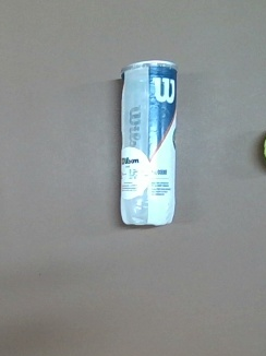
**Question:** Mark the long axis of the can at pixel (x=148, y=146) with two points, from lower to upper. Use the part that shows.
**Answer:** (x=149, y=225) and (x=147, y=61)

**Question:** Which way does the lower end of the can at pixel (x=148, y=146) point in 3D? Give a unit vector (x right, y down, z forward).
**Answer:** x=0.03, y=1.00, z=-0.08

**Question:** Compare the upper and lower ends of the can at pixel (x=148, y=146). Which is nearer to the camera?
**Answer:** the lower end

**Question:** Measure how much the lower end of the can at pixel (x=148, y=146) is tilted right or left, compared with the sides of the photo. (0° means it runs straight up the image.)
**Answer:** right by 1 deg

